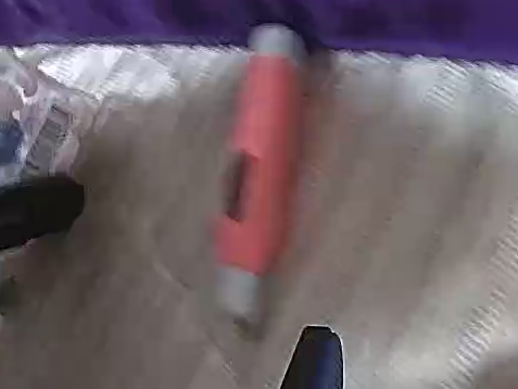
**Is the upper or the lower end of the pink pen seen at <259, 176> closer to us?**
Lower

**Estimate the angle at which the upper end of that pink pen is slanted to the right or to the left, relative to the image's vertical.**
9 deg right

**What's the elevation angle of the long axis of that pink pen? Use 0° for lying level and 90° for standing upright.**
2 deg

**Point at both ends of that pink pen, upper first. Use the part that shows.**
<286, 27> and <238, 326>

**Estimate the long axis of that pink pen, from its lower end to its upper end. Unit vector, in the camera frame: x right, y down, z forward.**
(0.15, -0.91, 0.39)

